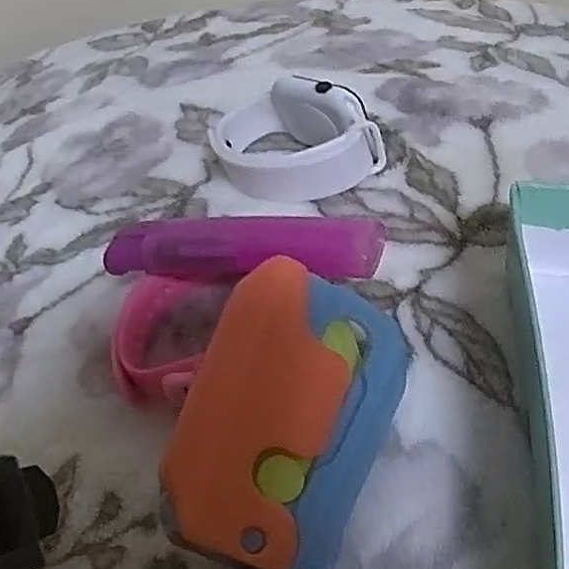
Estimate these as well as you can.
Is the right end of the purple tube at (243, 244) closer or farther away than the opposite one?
Closer.

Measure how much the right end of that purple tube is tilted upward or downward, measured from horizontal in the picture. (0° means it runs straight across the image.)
2° upward.

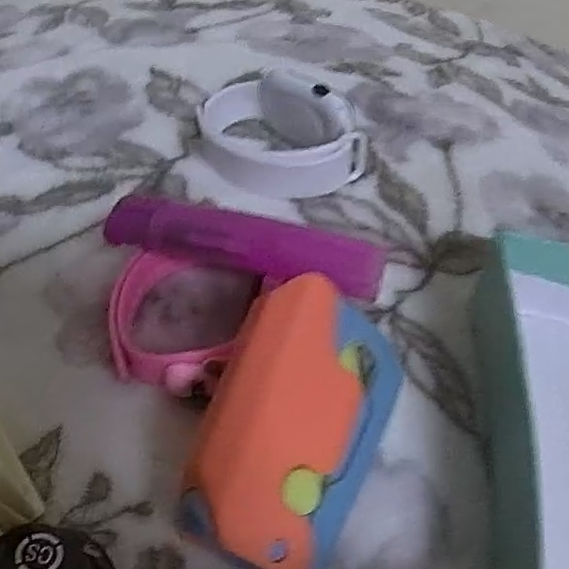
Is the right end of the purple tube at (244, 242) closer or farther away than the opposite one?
Closer.

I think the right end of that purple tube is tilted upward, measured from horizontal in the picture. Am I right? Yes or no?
No.

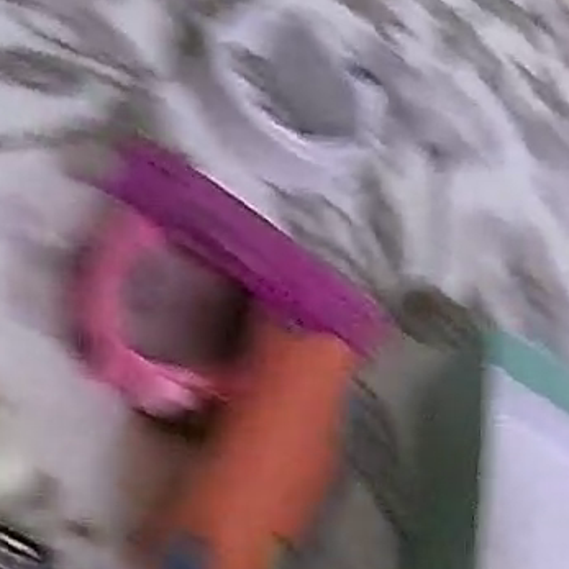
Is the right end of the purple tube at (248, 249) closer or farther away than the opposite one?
Farther away.

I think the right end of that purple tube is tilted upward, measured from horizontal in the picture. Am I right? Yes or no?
No.

